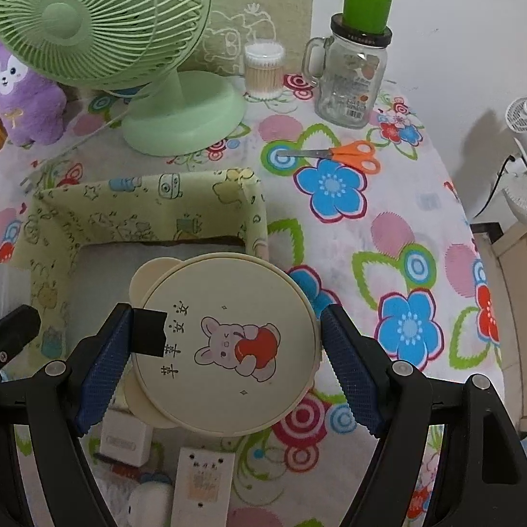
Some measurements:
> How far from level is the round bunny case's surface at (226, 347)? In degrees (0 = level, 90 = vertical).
9°.
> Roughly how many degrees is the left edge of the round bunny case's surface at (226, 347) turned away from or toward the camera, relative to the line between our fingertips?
Toward the camera by 3°.
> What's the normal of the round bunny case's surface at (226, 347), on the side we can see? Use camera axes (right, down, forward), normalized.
(0.16, -0.28, -0.95)
